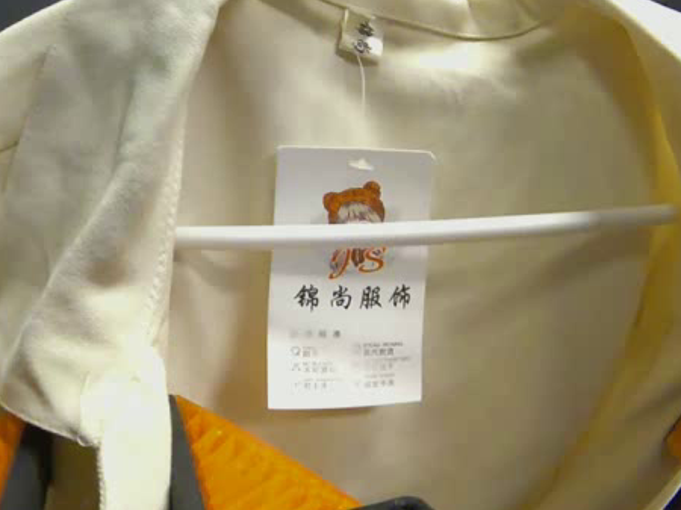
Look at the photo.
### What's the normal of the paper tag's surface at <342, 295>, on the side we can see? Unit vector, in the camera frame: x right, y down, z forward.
(0.23, 0.02, -0.97)

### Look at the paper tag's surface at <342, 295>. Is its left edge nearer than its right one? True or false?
true

